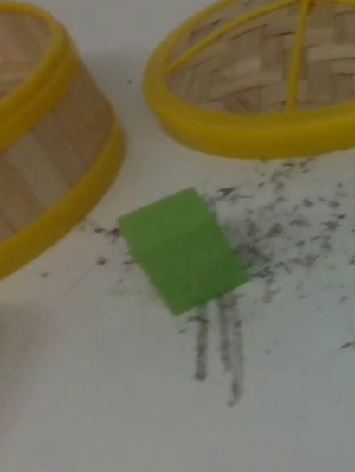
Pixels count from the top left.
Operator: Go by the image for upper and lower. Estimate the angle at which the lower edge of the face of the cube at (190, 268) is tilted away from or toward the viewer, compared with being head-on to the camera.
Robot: 30° away
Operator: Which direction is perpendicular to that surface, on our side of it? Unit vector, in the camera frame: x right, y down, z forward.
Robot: [0.15, 0.46, -0.88]
